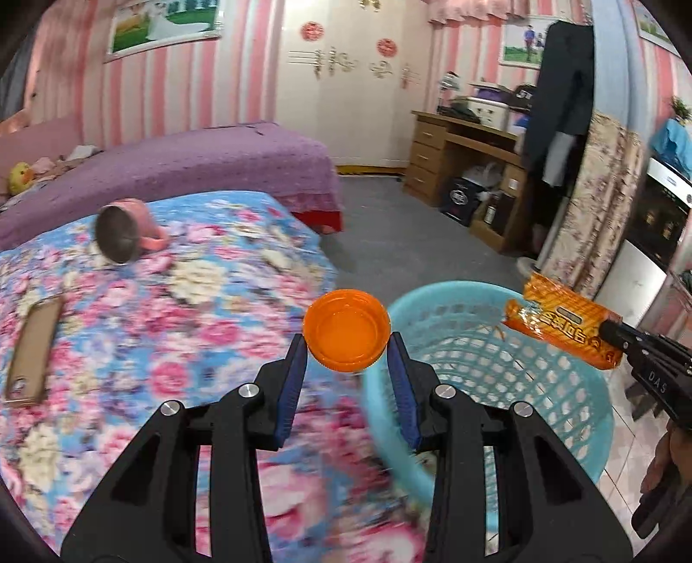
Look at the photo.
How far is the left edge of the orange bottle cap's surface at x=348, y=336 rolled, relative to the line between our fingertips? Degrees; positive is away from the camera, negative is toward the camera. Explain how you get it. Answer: Normal (right, down, forward): [0.02, -0.53, -0.84]
Line between the fingertips: [1.00, 0.01, 0.02]
Result: 0
